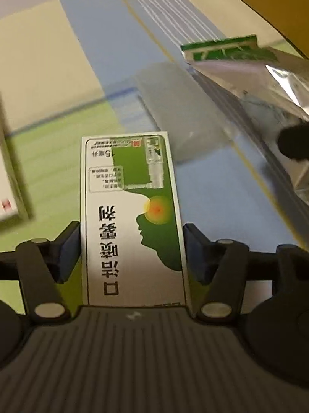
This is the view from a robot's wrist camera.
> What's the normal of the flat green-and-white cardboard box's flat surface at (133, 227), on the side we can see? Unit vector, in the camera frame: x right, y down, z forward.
[0.08, -0.45, -0.89]
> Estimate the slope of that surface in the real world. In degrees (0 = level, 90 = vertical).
9°
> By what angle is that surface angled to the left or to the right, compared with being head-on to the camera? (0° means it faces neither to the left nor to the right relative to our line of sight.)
to the right by 1°
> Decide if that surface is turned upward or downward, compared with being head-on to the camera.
upward
